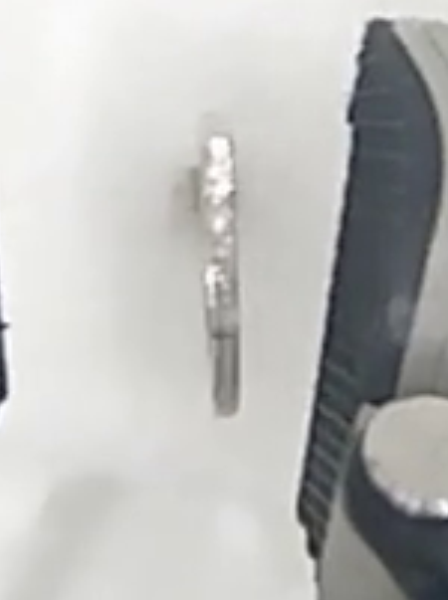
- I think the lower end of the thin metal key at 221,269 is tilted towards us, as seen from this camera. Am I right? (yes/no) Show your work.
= Ends: lower 229,416; upper 213,124
Axis, upper to lower (right, down, forward): x=0.05, y=0.95, z=0.30
Result: No.
